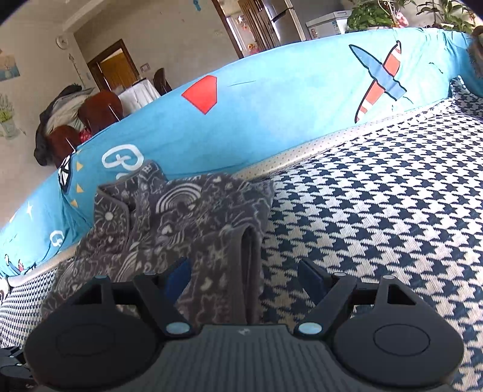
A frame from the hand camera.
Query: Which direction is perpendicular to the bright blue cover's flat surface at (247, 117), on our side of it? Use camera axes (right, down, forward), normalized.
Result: [-0.03, 0.25, -0.97]
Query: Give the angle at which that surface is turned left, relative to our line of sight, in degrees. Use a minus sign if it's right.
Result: 0
